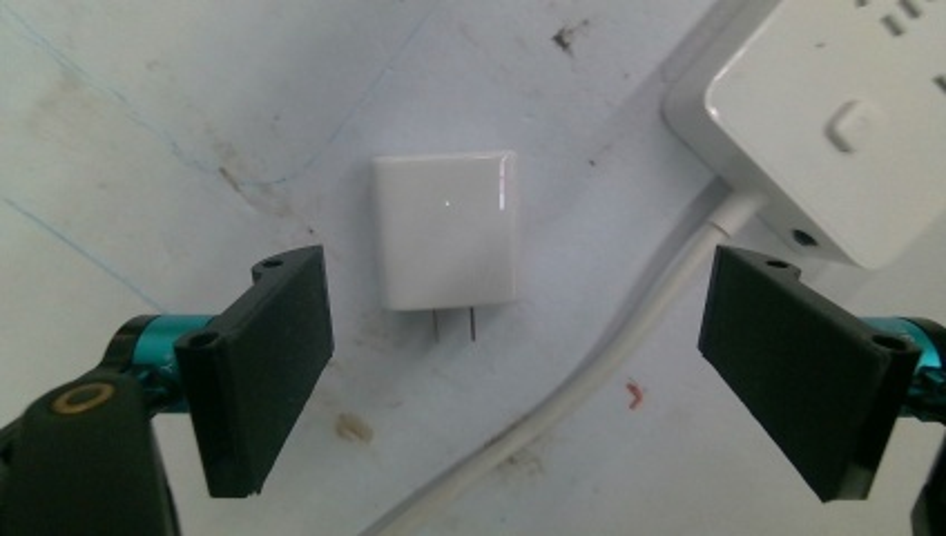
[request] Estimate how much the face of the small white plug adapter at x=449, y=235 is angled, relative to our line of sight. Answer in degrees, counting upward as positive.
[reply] -5
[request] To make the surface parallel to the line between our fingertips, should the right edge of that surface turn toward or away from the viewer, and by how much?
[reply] Turn it 2° toward the viewer.
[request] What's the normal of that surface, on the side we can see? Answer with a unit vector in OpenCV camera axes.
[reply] x=0.04, y=0.16, z=-0.99
